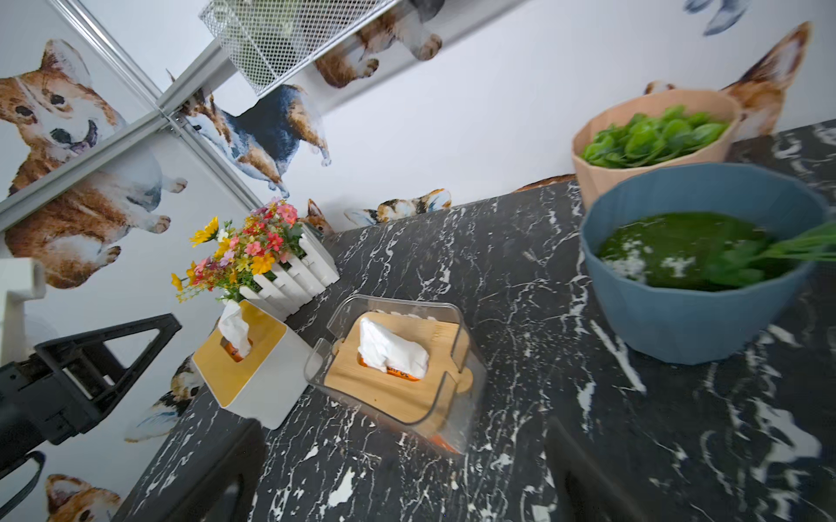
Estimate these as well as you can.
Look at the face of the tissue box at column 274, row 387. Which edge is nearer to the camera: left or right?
left
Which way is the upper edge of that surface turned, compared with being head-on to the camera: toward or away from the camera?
toward
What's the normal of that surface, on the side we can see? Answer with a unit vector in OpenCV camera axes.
(0.75, 0.13, -0.65)
